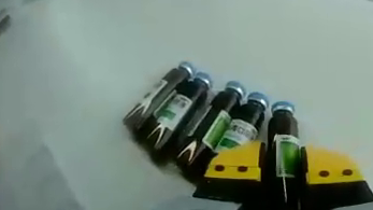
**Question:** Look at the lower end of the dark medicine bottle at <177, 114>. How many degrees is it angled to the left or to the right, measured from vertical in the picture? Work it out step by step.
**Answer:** Ends: lower <148, 154>; upper <207, 74>
Result: 36 deg to the left

